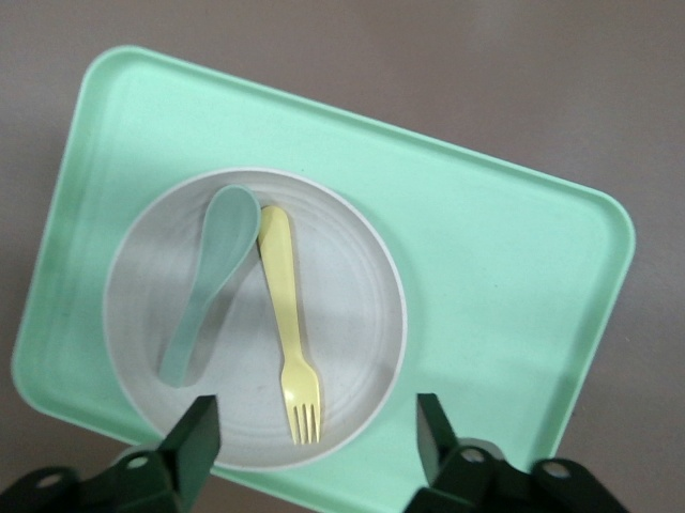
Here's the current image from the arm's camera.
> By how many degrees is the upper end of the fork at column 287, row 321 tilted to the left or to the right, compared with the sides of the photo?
to the left by 9 degrees
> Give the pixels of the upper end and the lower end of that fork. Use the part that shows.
column 269, row 206 and column 308, row 443
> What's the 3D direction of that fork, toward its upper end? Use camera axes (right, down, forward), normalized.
x=-0.15, y=-0.99, z=-0.06
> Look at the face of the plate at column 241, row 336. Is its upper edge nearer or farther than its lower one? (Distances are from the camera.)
nearer
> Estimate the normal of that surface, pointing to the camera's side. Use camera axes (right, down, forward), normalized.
x=-0.03, y=0.07, z=-1.00
